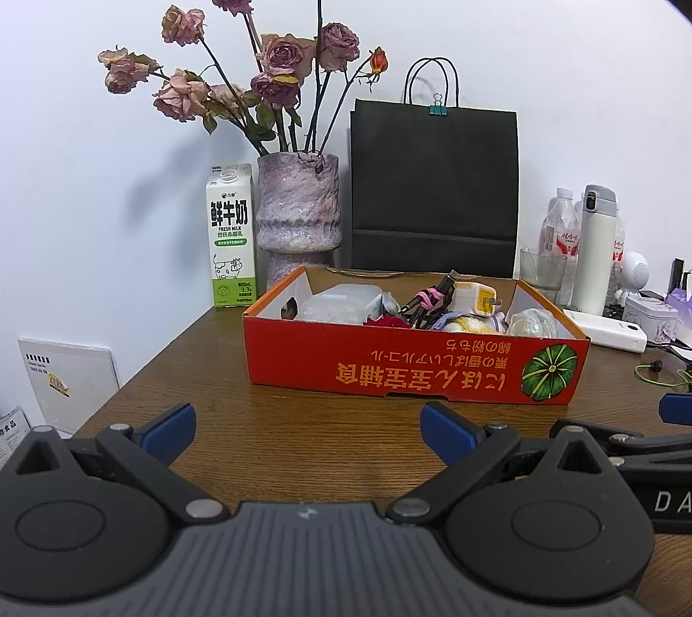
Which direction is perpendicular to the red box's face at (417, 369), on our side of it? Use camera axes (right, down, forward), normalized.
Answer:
x=-0.13, y=0.37, z=-0.92
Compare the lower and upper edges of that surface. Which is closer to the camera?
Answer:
upper
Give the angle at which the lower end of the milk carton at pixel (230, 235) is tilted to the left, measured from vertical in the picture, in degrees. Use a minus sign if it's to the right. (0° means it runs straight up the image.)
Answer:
-2
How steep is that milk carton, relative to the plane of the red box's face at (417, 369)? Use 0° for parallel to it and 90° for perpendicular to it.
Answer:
5°
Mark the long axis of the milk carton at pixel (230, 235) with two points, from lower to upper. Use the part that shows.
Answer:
(234, 306) and (228, 164)
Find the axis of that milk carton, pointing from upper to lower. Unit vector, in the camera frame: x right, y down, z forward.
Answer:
x=-0.03, y=0.96, z=0.29
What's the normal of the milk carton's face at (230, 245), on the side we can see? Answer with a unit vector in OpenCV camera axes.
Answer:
x=0.16, y=0.30, z=-0.94
